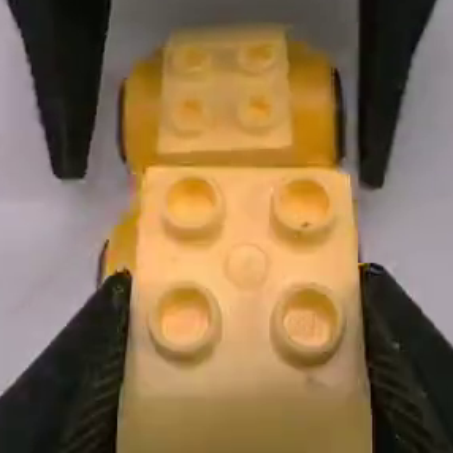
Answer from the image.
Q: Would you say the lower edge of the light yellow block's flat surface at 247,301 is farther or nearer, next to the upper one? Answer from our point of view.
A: nearer
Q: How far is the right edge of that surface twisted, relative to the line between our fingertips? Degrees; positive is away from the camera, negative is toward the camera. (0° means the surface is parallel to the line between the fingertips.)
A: 2
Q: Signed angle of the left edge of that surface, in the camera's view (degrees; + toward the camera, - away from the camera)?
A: 2
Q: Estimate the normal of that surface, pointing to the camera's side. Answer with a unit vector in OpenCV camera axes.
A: [0.00, -0.35, -0.94]
